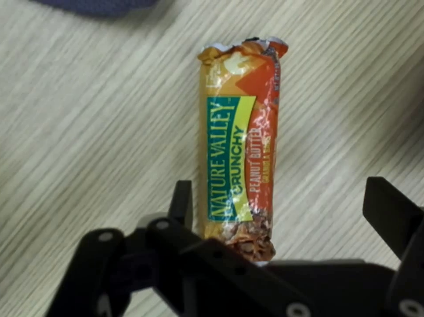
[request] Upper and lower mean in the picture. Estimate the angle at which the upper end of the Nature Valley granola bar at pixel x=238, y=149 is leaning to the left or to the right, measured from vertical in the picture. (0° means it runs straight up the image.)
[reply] 0 deg
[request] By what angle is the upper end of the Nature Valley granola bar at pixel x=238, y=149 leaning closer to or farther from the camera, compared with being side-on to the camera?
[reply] closer by 11 deg
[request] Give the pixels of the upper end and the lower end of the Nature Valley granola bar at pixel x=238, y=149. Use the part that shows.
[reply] x=239, y=37 and x=237, y=260
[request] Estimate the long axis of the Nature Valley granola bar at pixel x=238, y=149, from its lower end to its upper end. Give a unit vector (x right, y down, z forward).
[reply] (-0.01, -0.98, -0.19)
